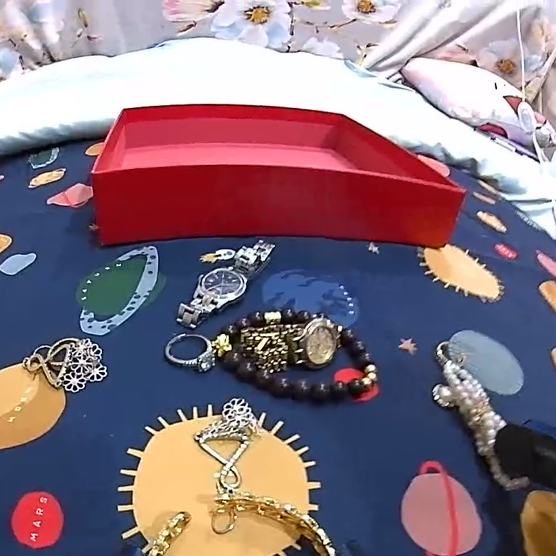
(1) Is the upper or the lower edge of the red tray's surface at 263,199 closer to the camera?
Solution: Upper.
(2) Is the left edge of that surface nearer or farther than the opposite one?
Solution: Nearer.
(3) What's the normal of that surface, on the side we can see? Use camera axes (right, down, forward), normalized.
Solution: x=0.23, y=0.58, z=-0.78
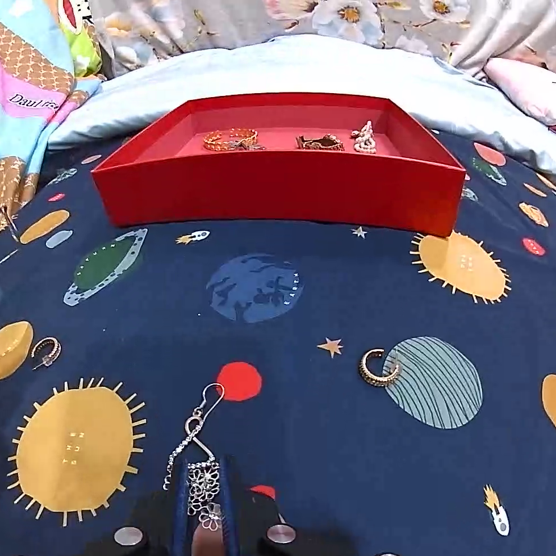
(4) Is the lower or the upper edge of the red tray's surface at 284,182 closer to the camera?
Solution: Upper.
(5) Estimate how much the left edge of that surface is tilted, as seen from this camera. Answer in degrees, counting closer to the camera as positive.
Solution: -4
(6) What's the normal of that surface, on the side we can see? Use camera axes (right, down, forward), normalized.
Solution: x=-0.10, y=0.67, z=-0.74
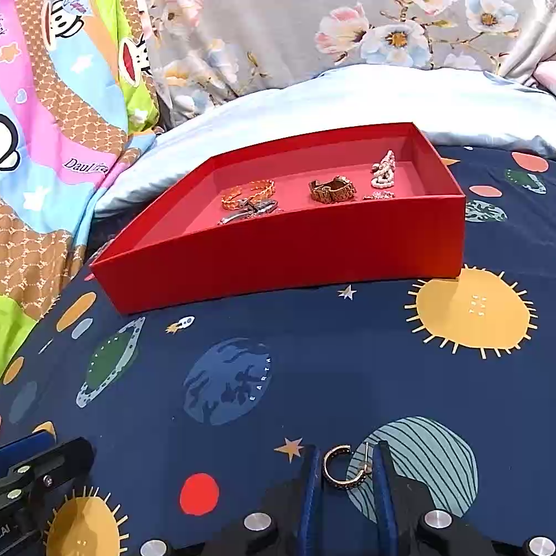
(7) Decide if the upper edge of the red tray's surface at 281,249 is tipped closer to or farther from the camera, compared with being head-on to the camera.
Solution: Closer.
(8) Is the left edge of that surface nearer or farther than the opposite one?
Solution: Farther.
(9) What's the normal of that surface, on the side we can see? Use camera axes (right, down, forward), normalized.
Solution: x=-0.18, y=0.62, z=-0.77
